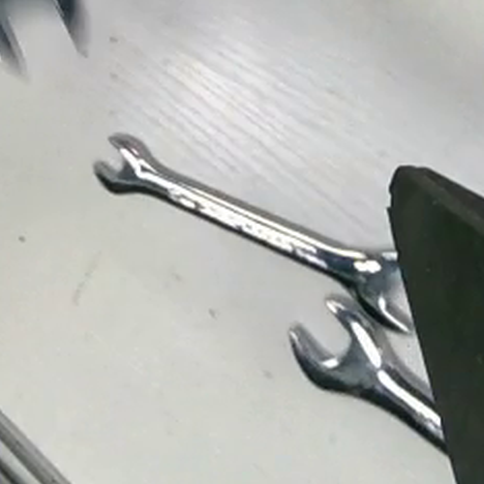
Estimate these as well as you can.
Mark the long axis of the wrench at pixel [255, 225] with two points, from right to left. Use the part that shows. [422, 302] and [100, 153]
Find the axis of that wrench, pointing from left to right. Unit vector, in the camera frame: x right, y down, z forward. x=0.86, y=0.40, z=-0.32
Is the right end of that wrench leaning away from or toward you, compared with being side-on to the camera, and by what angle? Toward me by 19 degrees
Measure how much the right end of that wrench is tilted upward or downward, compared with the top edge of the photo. Downward by 25 degrees
